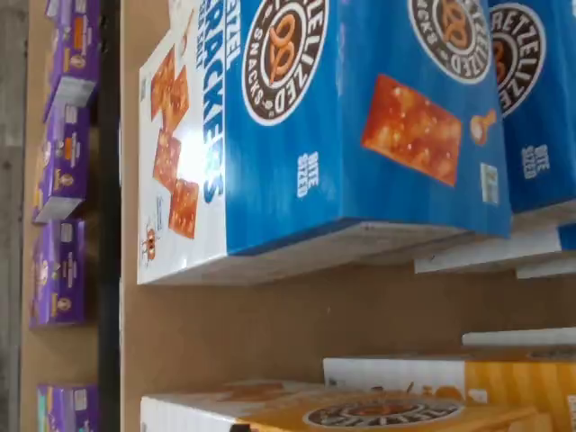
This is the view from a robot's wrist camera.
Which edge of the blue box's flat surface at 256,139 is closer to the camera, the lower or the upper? the lower edge
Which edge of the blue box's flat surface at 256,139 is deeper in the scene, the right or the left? the left edge
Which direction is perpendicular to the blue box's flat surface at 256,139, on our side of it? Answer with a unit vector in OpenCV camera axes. [-0.85, -0.11, -0.52]
